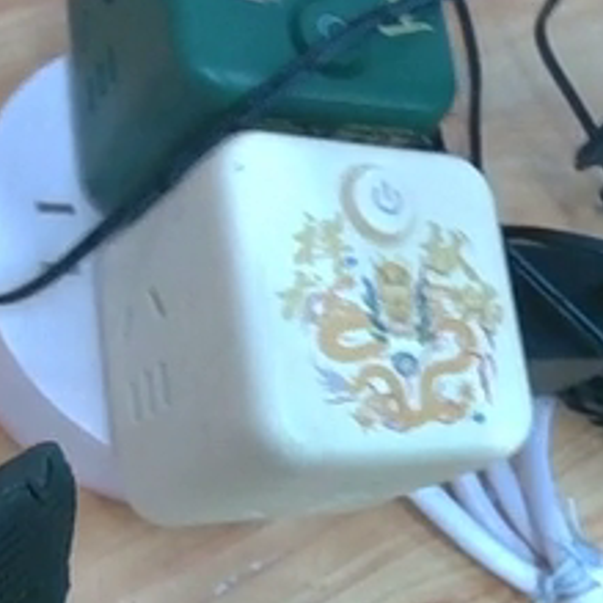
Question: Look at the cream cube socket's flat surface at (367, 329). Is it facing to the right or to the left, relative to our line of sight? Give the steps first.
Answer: Normal (right, down, forward): [0.48, -0.31, -0.82]
Result: To the right

